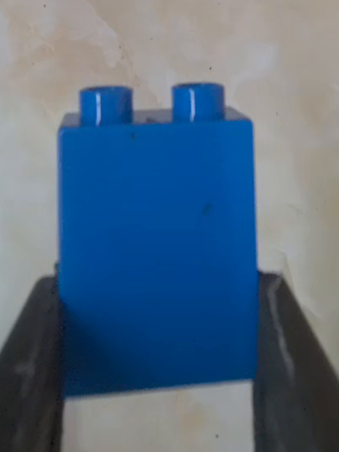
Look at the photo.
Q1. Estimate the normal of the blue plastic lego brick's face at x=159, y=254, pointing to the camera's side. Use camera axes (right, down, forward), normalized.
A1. (0.09, 0.21, -0.97)

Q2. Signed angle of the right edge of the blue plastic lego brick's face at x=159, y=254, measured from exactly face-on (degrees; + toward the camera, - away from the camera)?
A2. -4

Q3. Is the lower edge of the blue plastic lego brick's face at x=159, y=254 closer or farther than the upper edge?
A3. farther

